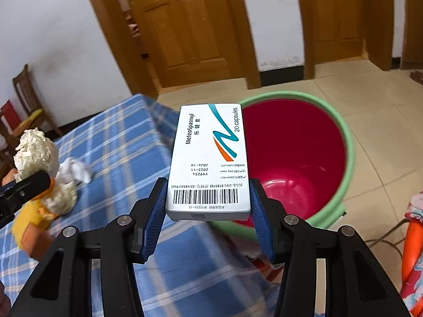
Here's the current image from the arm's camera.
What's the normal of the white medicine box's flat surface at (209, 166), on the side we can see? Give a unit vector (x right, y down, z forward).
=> (-0.09, -0.53, -0.84)
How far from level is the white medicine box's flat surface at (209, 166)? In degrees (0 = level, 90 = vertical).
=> 13°
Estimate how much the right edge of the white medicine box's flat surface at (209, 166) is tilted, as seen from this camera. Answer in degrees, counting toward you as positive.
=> 7
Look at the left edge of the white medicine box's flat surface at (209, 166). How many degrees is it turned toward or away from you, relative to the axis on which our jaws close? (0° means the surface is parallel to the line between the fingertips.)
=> Away from me by 6°
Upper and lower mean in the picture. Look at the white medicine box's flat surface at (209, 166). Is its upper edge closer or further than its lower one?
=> Further
